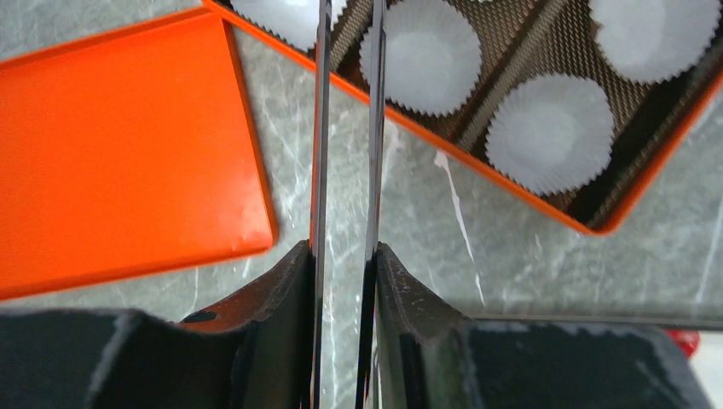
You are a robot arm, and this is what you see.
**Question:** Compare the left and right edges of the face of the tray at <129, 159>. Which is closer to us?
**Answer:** Right

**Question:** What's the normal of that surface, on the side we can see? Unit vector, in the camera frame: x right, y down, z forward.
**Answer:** [-0.12, 0.13, -0.98]

